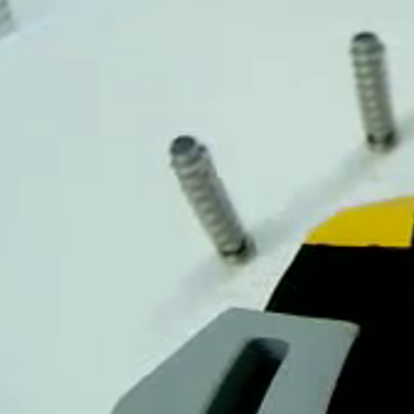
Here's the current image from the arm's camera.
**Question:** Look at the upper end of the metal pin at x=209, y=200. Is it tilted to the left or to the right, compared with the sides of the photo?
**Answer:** Left

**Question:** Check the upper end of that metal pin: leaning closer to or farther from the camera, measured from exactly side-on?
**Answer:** Closer

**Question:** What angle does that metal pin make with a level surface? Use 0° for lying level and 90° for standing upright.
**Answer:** 88 deg

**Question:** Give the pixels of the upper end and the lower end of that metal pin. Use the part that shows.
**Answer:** x=180, y=137 and x=242, y=261

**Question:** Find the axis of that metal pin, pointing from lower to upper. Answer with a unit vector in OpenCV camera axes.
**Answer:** (-0.32, -0.66, -0.68)

